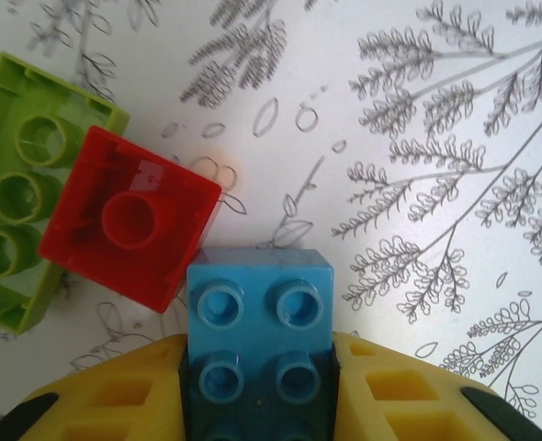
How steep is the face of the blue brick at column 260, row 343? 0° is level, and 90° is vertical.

2 degrees

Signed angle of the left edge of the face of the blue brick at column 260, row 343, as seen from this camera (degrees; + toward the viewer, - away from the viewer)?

2

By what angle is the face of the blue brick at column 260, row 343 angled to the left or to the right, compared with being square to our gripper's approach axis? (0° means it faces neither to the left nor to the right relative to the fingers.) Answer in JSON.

{"direction": "right", "degrees": 1}

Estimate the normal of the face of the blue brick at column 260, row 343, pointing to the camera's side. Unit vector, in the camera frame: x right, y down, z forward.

(0.06, 0.07, -1.00)

